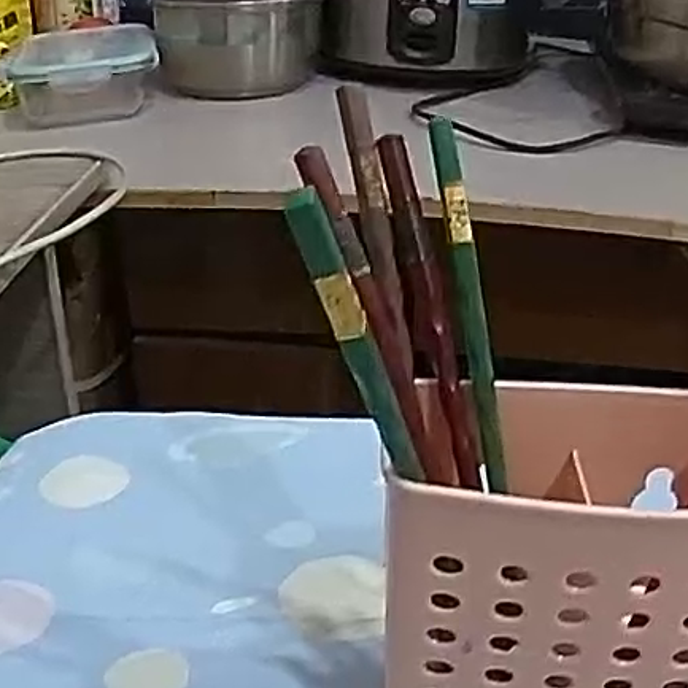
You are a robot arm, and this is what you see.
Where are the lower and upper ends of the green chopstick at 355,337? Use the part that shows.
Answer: 413,485 and 295,190
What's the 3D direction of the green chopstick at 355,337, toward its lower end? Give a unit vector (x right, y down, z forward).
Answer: x=0.28, y=0.68, z=0.67
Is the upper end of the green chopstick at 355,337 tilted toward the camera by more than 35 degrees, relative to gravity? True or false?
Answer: False.
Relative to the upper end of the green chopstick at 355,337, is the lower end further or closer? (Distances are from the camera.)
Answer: Further.
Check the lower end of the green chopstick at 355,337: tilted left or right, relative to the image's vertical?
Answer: Right.
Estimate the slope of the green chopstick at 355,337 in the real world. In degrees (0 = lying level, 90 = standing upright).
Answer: 68 degrees.
